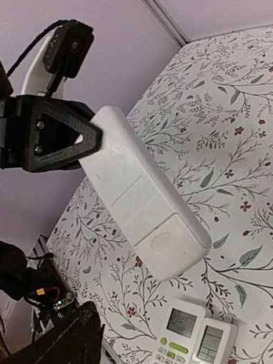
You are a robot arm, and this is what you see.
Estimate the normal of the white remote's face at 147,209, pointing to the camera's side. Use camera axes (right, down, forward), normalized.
(-0.58, 0.08, -0.81)
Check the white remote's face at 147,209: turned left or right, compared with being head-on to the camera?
Left
